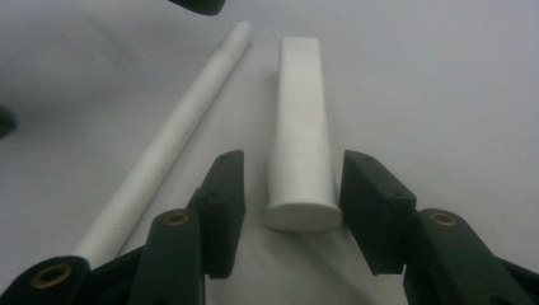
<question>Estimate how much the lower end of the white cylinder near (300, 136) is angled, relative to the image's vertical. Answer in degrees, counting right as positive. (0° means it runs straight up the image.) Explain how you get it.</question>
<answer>Ends: lower (299, 232); upper (300, 37)
Result: 0</answer>
